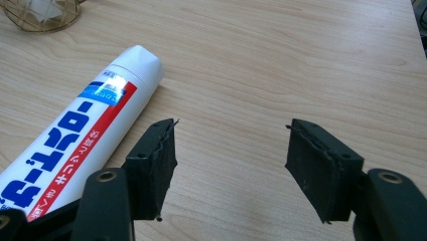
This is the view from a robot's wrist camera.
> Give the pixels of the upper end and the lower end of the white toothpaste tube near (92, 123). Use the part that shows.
(153, 55) and (12, 214)
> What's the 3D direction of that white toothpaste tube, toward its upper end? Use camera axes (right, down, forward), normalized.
x=0.48, y=-0.78, z=0.40
